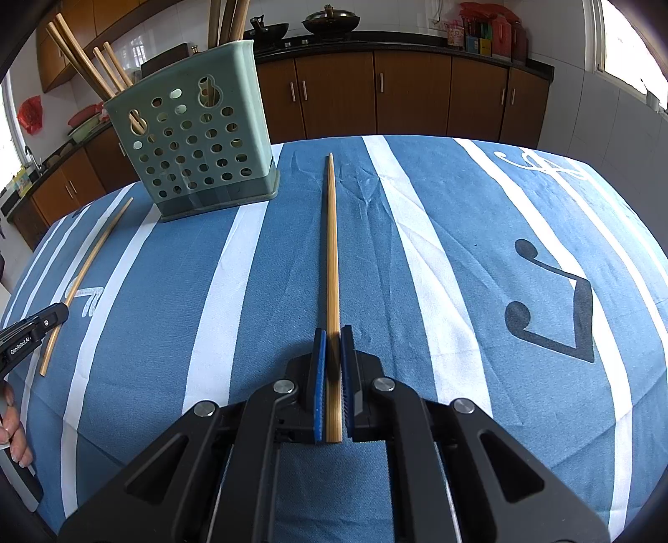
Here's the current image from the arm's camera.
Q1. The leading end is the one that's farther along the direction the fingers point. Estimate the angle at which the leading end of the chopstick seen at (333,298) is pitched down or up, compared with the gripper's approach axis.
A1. 34 degrees up.

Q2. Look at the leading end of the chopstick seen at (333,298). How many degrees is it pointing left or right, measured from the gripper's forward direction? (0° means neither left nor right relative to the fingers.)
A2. 1 degree left.

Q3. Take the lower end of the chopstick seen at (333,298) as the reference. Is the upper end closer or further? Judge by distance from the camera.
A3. Further.

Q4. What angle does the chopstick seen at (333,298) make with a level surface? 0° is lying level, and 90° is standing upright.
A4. 1 degree.

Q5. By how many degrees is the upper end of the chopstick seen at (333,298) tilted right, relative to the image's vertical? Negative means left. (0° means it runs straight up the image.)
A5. -1

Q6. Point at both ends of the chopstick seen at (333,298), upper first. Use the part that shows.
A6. (331,153) and (334,442)

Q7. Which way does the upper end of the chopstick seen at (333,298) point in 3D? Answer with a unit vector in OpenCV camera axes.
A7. (-0.01, -0.75, 0.66)

